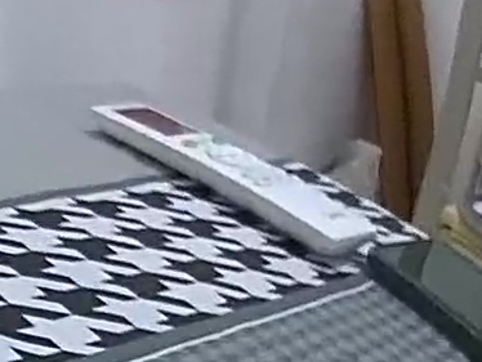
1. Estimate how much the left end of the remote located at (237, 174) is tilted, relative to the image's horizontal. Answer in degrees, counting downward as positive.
-28
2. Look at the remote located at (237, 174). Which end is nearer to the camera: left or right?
The right end.
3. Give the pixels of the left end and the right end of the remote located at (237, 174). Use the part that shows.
(96, 105) and (372, 253)
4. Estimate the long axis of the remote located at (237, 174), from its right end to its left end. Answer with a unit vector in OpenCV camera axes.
x=-0.76, y=-0.38, z=0.53
